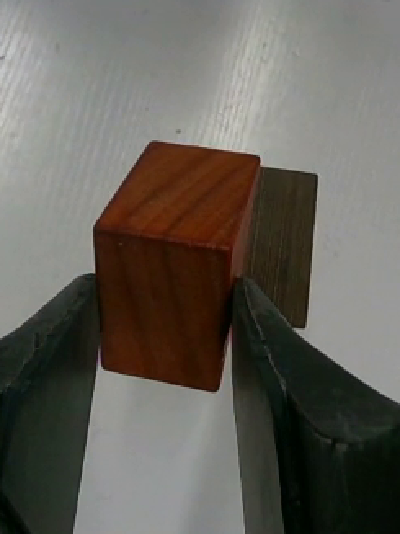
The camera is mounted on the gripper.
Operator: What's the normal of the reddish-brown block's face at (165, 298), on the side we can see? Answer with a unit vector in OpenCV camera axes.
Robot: (-0.15, 0.58, -0.80)
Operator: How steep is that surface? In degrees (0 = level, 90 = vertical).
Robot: 43 degrees
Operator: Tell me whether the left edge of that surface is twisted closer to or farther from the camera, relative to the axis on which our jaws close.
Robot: farther
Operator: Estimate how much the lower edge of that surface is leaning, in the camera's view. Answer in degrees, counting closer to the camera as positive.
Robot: -39
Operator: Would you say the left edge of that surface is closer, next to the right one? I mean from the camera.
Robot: no
